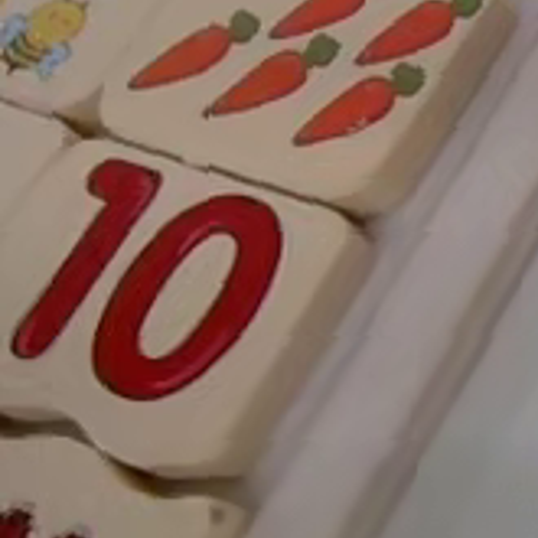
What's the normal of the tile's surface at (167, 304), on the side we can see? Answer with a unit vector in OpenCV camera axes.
(-0.56, -0.44, -0.70)
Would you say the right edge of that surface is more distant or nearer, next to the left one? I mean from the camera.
nearer
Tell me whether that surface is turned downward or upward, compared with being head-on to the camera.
upward
